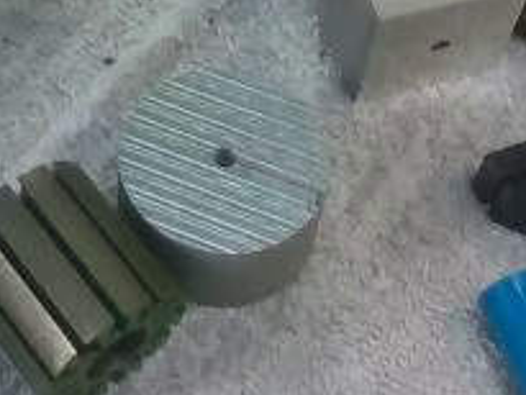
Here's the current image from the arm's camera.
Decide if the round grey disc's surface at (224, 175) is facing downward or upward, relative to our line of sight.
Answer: Upward.
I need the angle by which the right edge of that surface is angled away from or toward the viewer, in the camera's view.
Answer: Away from the viewer by 7°.
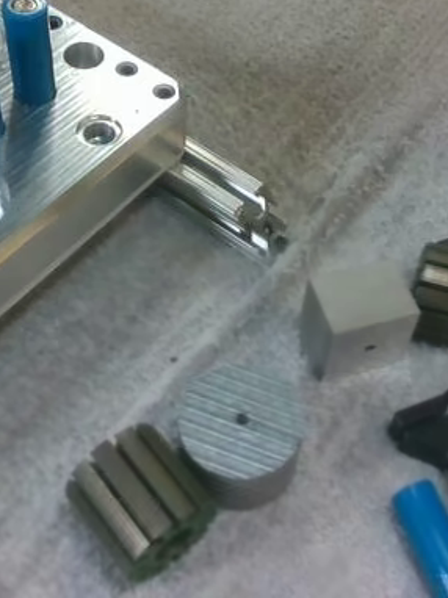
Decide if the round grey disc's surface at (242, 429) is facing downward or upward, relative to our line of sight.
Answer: Upward.
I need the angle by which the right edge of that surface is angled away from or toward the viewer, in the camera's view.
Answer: Away from the viewer by 6°.
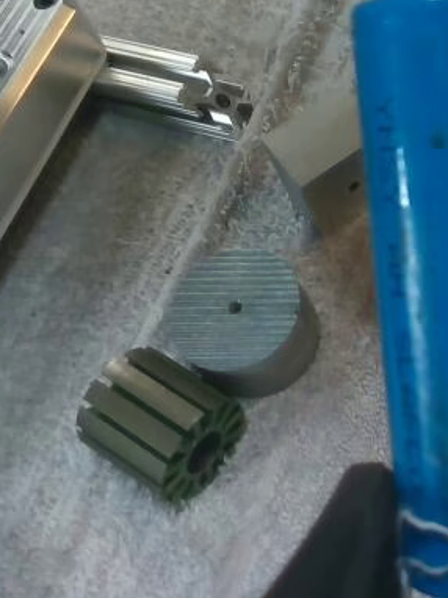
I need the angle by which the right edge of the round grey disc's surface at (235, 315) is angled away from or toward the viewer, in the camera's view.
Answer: Toward the viewer by 18°.
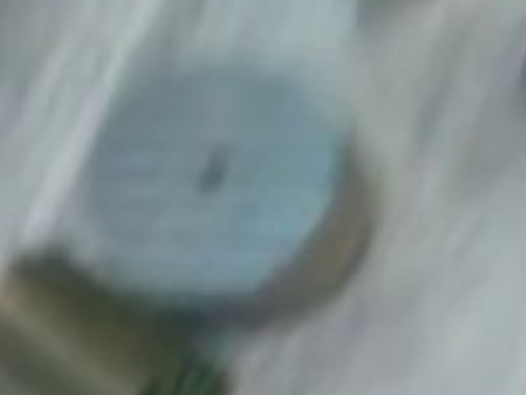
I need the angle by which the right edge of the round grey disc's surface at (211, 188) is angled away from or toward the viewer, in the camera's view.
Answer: Toward the viewer by 20°.
